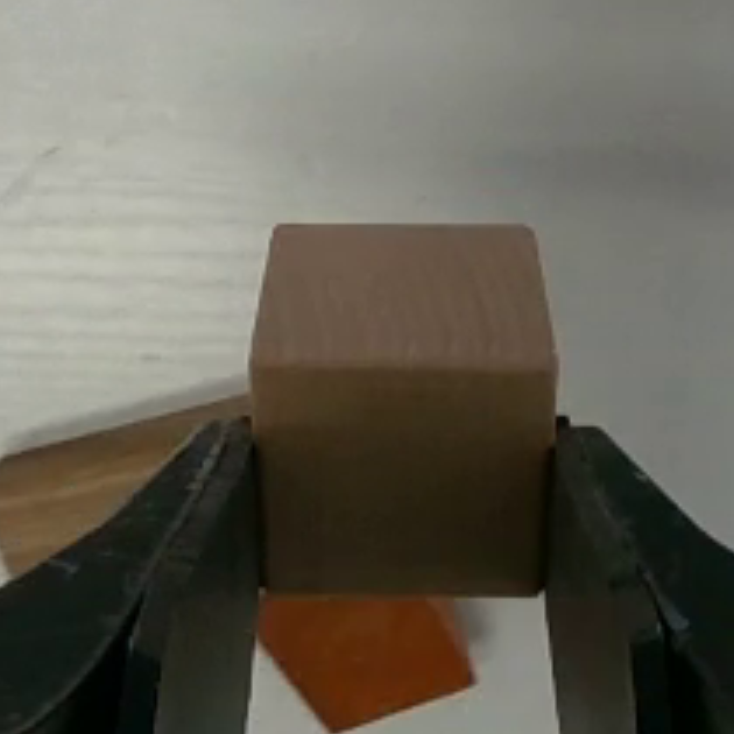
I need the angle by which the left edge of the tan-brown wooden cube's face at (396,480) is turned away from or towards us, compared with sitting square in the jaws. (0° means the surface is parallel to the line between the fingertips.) away by 1 degree
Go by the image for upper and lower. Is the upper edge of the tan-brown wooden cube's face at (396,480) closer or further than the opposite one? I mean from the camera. closer
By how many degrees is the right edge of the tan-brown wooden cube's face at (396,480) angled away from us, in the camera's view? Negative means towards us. -2
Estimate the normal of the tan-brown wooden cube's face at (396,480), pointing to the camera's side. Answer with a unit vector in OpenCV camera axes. [-0.05, 0.46, -0.89]
